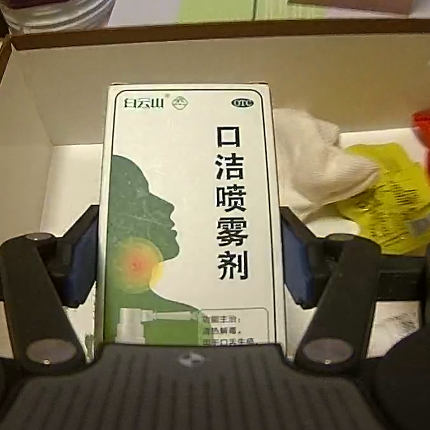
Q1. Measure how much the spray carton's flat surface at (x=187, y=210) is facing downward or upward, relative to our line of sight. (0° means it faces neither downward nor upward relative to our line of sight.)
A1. 13 degrees up

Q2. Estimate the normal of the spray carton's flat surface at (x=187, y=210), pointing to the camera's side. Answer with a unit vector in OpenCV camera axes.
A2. x=0.02, y=-0.22, z=-0.97

